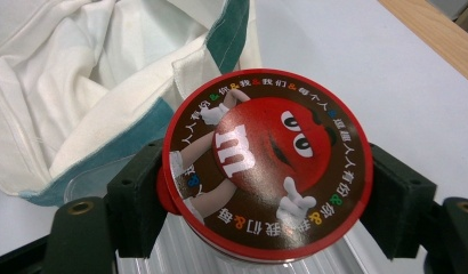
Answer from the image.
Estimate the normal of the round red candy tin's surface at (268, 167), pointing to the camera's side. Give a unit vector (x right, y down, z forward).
[0.01, -0.43, -0.90]
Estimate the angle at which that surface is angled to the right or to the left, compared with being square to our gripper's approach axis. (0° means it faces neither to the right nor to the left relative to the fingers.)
To the right by 1 deg
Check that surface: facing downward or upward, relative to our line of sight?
Upward
